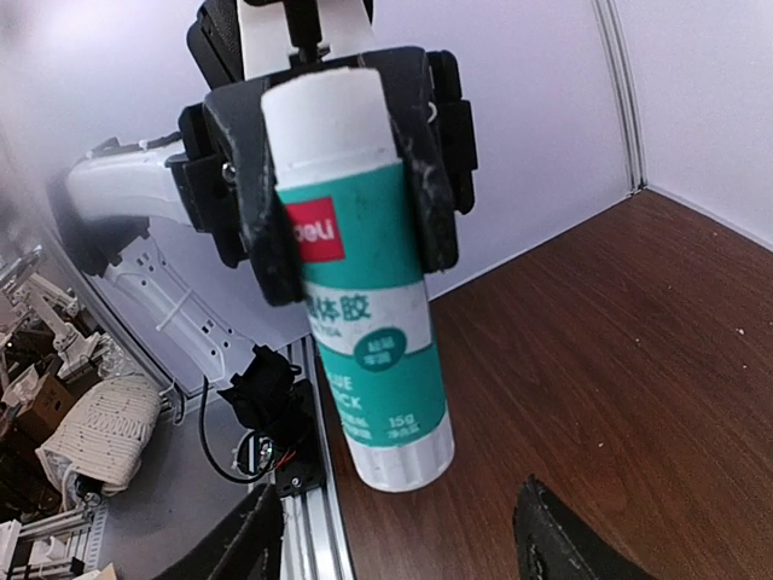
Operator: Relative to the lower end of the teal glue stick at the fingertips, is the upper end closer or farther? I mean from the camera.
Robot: closer
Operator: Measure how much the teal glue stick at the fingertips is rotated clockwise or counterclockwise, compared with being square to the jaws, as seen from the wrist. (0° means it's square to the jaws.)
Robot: 11° counterclockwise
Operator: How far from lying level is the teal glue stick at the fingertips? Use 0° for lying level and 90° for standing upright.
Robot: 72°
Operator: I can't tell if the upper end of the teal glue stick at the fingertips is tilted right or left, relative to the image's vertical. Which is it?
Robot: left
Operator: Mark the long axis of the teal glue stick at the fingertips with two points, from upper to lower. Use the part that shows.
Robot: [315, 73] and [415, 488]
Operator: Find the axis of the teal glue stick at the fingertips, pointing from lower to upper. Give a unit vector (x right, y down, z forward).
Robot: (-0.21, -0.92, -0.32)
